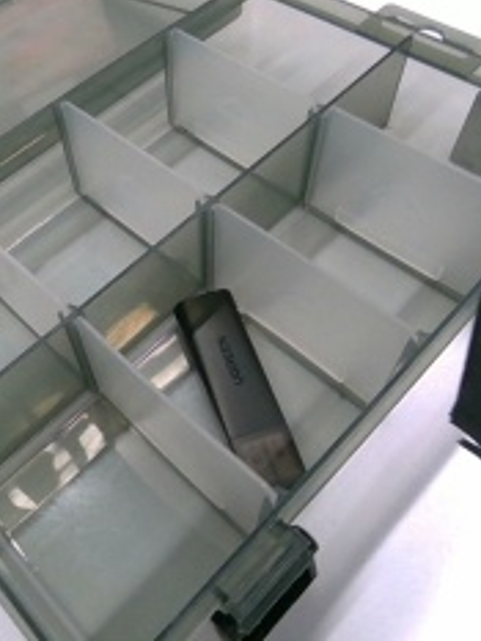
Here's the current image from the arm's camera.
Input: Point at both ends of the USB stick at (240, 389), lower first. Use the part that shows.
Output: (283, 490) and (198, 294)
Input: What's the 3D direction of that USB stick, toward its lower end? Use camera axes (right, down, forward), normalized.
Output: [0.37, 0.81, -0.46]
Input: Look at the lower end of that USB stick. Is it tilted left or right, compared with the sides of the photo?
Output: Right.
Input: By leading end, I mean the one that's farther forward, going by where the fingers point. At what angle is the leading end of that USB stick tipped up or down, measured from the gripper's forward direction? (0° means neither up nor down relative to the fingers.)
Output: Up by 39 degrees.
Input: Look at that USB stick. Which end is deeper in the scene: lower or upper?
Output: The upper end.
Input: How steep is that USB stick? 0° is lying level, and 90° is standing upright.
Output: 1 degree.
